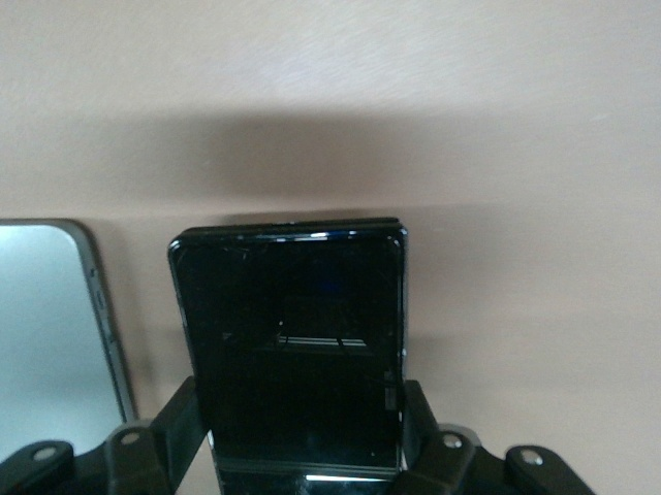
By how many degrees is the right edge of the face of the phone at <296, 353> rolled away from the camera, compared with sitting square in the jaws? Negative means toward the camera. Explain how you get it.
Normal (right, down, forward): x=-0.04, y=0.33, z=-0.94
Line between the fingertips: x=1.00, y=-0.01, z=0.00
Result: -2
